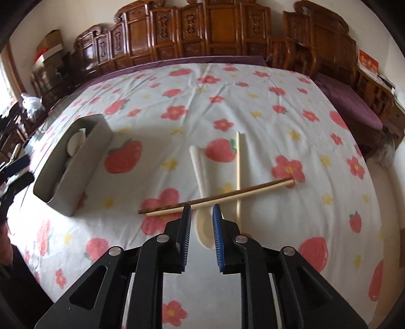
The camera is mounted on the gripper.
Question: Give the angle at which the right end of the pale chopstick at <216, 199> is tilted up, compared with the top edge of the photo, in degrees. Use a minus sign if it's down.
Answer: 13

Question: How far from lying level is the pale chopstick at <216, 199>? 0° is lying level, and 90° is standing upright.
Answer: 1°.

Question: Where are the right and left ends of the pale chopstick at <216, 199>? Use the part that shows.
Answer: <293, 179> and <138, 214>

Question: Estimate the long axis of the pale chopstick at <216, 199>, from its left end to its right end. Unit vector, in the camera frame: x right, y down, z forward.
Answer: (0.98, -0.20, 0.06)

